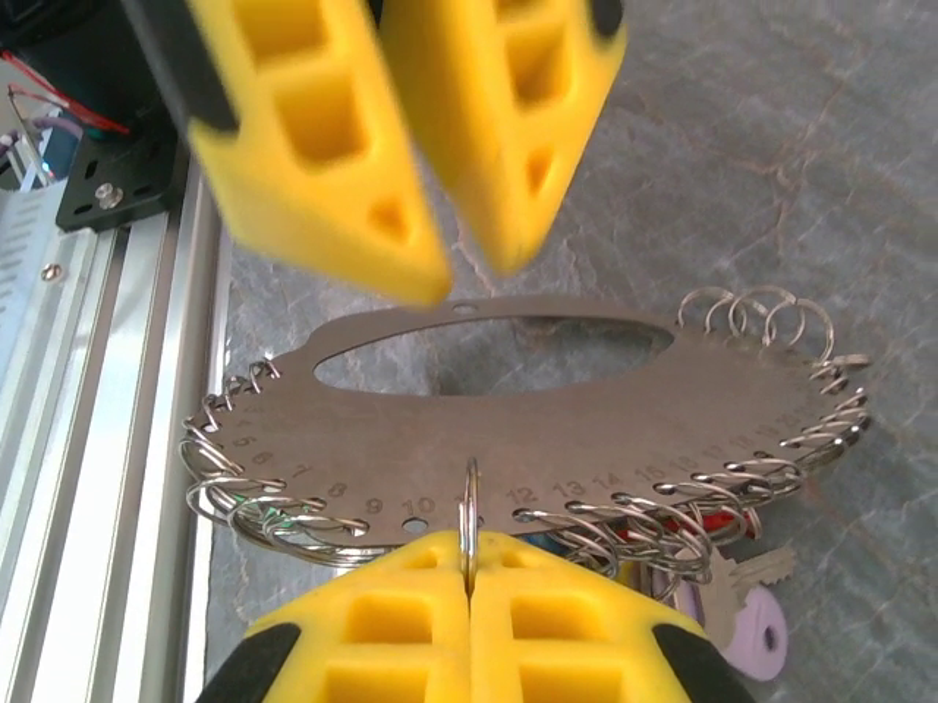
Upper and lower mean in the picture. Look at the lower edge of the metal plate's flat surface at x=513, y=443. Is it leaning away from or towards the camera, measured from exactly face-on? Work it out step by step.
Normal (right, down, forward): x=0.02, y=-0.92, z=-0.38
Result: towards the camera

